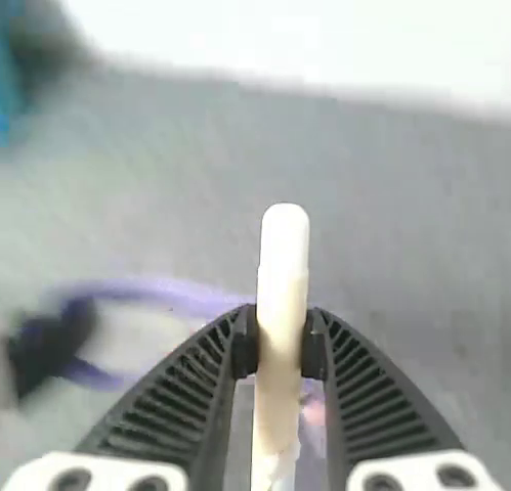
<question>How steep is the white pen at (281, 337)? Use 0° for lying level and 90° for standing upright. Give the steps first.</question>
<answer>Ends: lower (272, 490); upper (288, 203)
Axis, upper to lower (right, down, forward): (-0.03, 0.94, 0.35)
Up: (-0.22, -0.51, -0.83)
Result: 50 degrees</answer>
